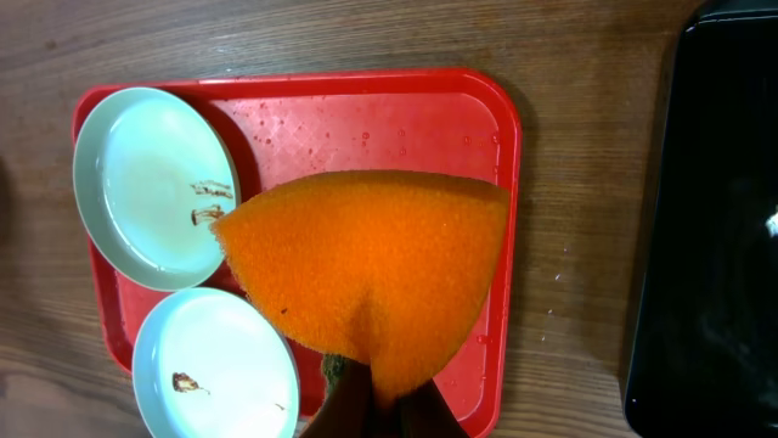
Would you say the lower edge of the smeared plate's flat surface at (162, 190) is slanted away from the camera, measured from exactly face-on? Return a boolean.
true

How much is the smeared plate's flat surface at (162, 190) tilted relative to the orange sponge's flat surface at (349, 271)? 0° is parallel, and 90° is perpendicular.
12°

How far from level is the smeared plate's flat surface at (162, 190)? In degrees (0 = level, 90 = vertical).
0°

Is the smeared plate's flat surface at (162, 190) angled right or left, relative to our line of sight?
left

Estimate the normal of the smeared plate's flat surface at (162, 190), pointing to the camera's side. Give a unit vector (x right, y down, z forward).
(-0.27, 0.20, -0.94)

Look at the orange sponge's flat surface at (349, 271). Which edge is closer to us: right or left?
right

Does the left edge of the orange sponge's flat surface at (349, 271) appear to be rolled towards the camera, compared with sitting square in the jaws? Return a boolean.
false

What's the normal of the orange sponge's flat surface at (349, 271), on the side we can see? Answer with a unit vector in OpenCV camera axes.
(-0.17, 0.01, -0.99)

